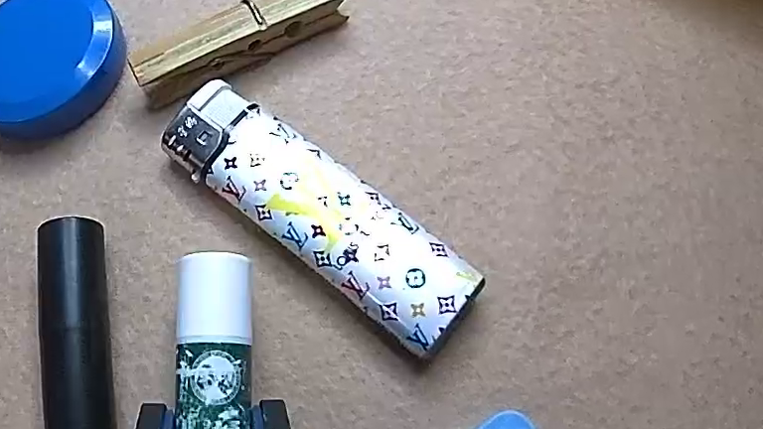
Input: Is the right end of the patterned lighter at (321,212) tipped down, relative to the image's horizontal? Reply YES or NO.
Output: YES
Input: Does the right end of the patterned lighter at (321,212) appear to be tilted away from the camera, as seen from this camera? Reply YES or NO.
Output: NO
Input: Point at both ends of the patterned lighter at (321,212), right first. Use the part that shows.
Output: (456,323) and (183,106)
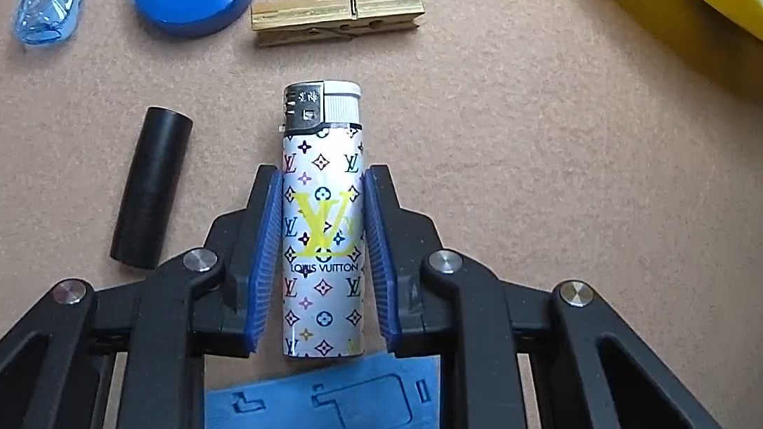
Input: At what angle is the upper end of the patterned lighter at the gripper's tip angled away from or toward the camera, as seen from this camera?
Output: 2° toward
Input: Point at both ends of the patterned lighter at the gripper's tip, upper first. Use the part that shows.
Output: (315,81) and (329,357)
